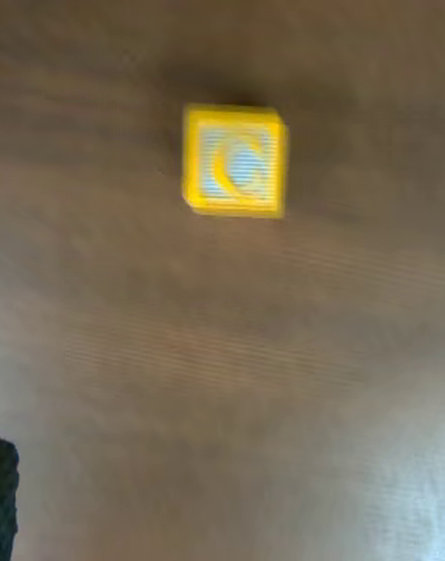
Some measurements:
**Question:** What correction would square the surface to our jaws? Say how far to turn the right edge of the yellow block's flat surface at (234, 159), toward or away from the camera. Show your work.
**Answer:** Normal (right, down, forward): [-0.07, 0.19, -0.98]
Line between the fingertips: [1.00, 0.01, -0.08]
Result: turn it 1 degree toward the camera

